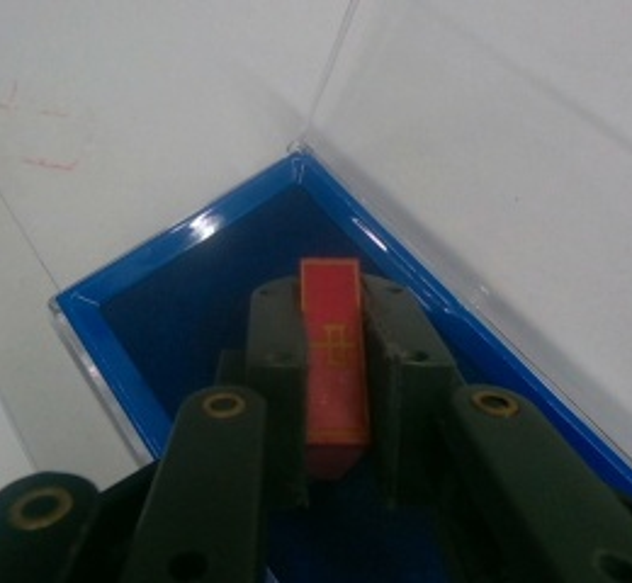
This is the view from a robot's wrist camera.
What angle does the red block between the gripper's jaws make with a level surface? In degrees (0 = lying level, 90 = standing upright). 2°.
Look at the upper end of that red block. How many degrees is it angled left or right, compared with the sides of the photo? Left by 3°.
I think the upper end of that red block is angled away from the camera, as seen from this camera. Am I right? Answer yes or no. Yes.
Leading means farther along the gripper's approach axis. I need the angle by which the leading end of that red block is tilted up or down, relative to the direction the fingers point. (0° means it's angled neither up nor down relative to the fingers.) Up by 43°.
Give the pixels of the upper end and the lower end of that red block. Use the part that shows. [330, 257] and [342, 477]
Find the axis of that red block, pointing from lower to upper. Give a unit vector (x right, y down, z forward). x=-0.03, y=-0.88, z=0.48
